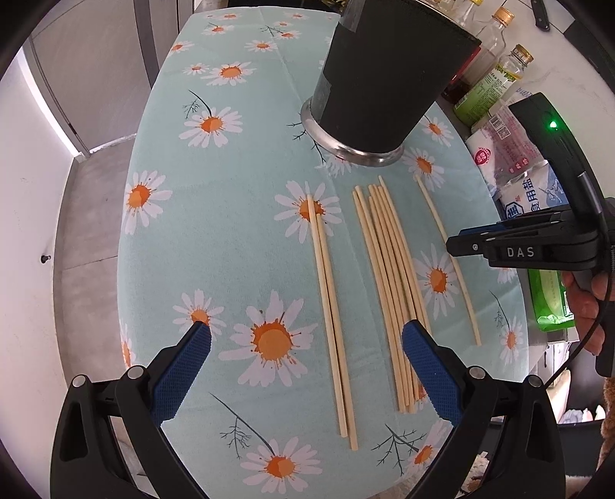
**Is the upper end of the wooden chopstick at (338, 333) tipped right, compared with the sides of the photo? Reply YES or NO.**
NO

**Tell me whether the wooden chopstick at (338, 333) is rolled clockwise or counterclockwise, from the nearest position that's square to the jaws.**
counterclockwise

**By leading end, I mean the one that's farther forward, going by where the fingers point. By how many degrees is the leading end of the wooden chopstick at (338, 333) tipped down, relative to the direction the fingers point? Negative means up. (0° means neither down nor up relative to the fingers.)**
-61

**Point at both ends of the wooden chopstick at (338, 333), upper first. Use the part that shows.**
(318, 213) and (354, 450)

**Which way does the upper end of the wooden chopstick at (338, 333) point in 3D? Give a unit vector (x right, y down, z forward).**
x=-0.14, y=-0.95, z=0.27

